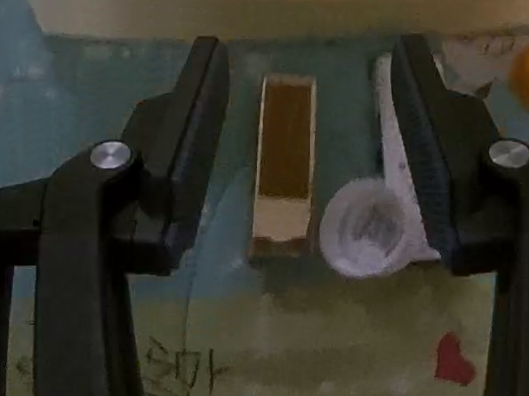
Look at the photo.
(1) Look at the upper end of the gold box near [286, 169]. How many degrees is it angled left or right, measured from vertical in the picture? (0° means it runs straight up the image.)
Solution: 3° right
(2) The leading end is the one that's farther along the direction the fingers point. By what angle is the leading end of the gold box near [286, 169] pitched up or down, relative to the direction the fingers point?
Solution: 31° up
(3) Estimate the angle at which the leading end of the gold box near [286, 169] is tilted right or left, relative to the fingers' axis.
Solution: 2° right
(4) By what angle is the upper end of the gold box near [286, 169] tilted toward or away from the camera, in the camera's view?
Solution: 17° away from the camera
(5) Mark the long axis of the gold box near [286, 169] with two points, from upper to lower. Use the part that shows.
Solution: [291, 75] and [282, 262]
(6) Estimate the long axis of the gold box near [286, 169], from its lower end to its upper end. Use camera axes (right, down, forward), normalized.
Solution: [0.07, -0.97, 0.23]
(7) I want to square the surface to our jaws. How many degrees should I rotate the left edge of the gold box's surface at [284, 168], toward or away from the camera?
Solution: Turn it 10° away from the camera
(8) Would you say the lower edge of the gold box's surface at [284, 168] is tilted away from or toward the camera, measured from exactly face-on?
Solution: Toward the camera
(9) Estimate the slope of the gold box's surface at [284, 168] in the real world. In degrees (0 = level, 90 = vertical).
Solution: 2°
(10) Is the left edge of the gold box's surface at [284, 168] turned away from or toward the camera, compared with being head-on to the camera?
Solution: Toward the camera
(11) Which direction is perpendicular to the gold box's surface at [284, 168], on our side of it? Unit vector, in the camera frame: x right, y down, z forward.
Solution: [0.11, -0.23, -0.97]
